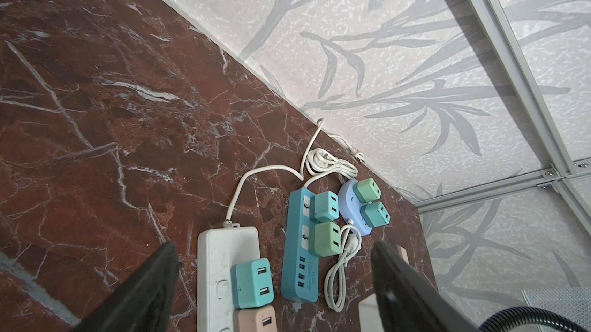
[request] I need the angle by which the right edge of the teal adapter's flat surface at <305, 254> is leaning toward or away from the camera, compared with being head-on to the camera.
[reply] away from the camera by 46°
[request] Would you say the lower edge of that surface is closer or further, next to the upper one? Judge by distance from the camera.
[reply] closer
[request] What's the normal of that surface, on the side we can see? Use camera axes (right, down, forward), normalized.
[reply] (0.69, -0.34, -0.64)
